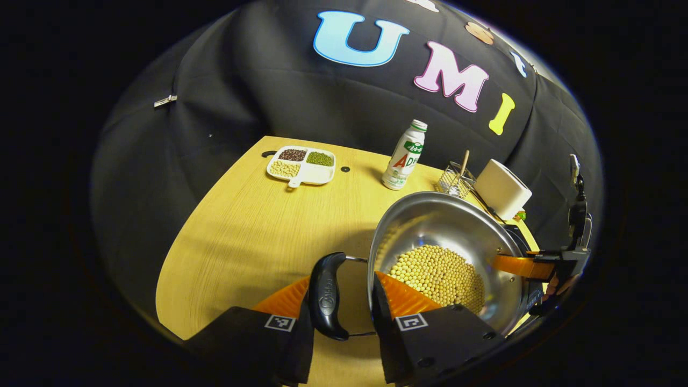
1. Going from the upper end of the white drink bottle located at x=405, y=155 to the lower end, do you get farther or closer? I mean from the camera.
farther
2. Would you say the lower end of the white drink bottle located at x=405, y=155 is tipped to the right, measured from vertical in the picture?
nope
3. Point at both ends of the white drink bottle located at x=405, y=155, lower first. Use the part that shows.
x=389, y=188 and x=420, y=121
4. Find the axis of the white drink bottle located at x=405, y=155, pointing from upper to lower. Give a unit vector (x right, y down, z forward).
(-0.24, 0.80, 0.55)
